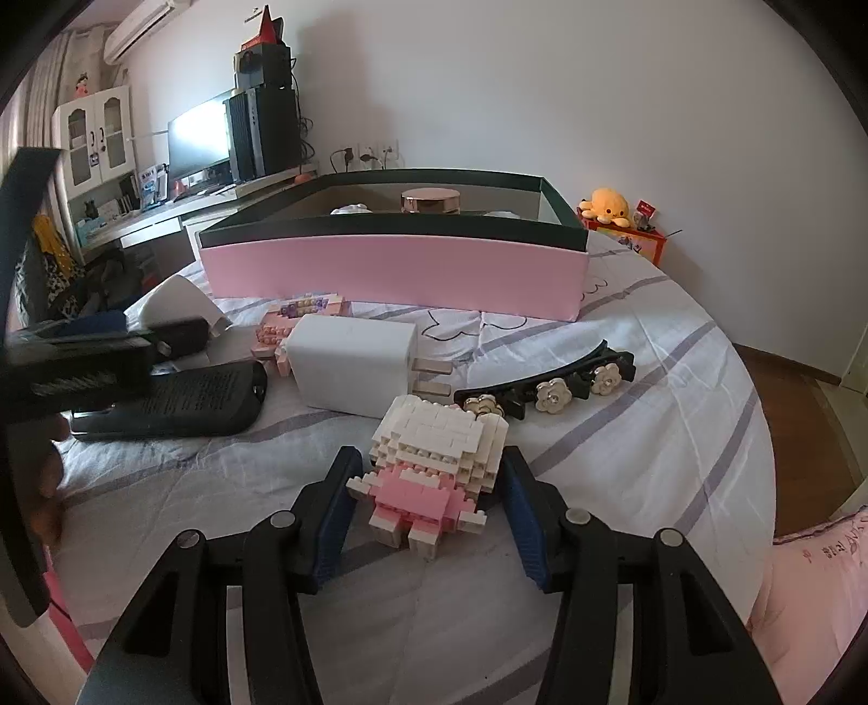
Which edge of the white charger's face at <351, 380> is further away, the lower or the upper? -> The lower edge.
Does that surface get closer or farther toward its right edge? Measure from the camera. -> Closer.
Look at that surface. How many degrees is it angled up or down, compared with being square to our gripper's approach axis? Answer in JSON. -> {"direction": "down", "degrees": 24}
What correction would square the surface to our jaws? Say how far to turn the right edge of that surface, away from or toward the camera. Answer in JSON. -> {"turn": "away", "degrees": 11}
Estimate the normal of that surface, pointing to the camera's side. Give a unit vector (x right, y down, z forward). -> [-0.17, 0.56, -0.81]
